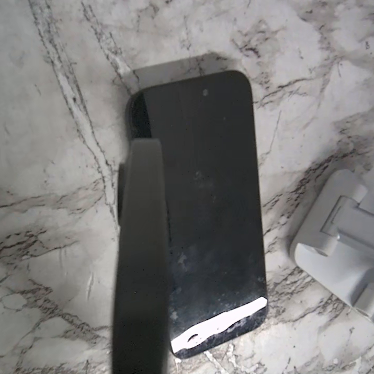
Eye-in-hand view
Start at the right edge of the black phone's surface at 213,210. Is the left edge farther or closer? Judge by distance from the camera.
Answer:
Closer.
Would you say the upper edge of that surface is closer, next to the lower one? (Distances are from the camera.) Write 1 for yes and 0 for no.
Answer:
1
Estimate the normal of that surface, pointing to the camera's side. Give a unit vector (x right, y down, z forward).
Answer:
[0.49, 0.10, -0.87]
